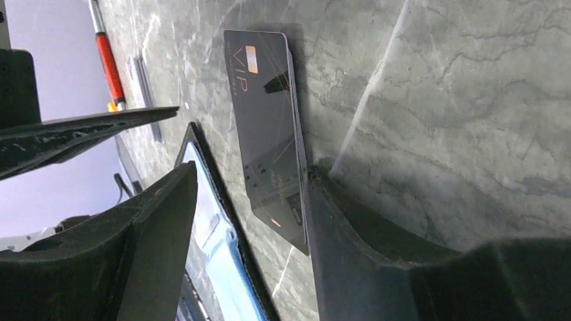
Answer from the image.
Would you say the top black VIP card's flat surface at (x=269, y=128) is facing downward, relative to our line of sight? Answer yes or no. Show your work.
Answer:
Normal (right, down, forward): [-0.84, 0.28, -0.46]
Result: Yes
